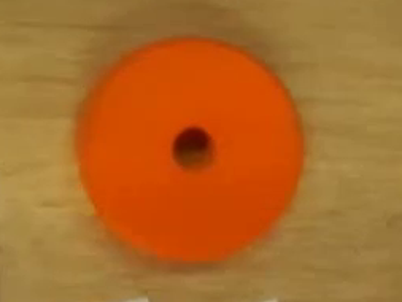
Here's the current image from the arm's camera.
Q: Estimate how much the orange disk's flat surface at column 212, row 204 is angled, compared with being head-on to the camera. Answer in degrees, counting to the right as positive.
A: 11
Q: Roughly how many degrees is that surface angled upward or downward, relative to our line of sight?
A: down by 9°
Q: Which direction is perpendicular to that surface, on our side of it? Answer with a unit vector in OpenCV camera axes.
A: (0.19, 0.11, -0.98)
